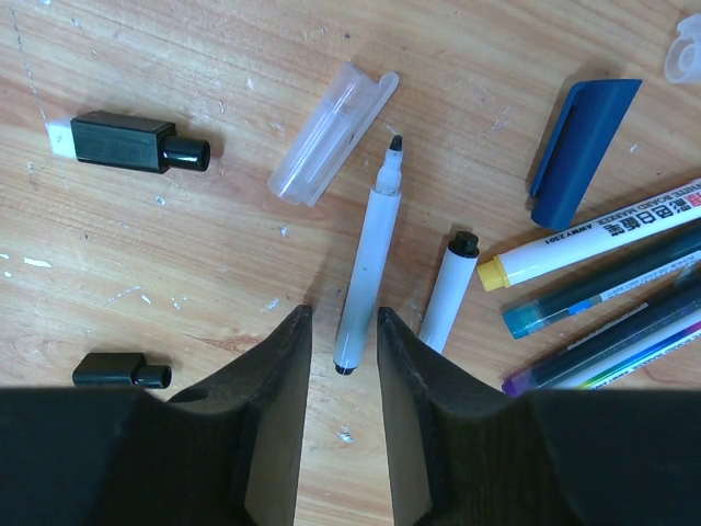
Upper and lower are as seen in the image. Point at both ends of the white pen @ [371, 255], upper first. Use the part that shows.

[400, 135] and [342, 374]

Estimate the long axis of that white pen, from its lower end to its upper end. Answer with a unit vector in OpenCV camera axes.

x=0.19, y=-0.85, z=-0.49

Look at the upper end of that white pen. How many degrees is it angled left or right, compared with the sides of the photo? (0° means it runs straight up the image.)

right by 14°

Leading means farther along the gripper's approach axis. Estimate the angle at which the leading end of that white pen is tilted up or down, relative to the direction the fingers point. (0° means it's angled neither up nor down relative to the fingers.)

up by 70°

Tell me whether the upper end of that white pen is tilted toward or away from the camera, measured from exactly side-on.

toward the camera

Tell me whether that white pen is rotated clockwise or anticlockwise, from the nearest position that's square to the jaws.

clockwise

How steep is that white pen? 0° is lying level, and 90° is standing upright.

1°

